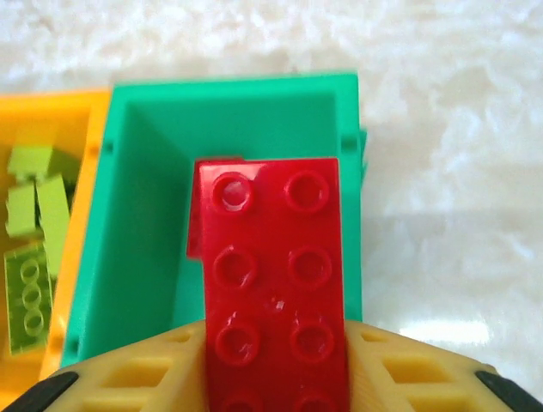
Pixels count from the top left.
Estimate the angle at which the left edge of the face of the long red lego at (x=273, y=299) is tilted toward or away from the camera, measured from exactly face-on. 2° away from the camera.
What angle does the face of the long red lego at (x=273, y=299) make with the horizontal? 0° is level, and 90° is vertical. 17°.
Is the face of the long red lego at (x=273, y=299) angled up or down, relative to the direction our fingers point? Up.
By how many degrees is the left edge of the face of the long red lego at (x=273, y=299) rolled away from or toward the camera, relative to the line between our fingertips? 2° away from the camera.
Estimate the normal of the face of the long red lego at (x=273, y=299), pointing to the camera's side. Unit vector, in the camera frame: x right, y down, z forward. (-0.04, 0.00, -1.00)
